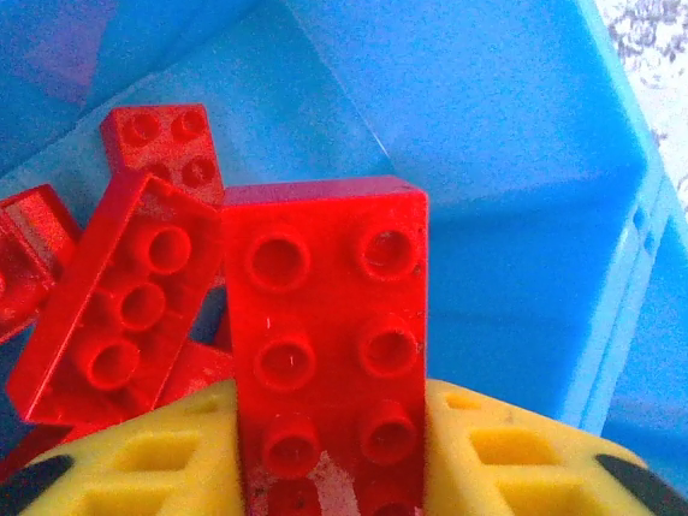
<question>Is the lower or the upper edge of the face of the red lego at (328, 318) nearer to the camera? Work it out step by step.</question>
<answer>Normal (right, down, forward): (0.13, 0.24, -0.96)
Result: Upper.</answer>
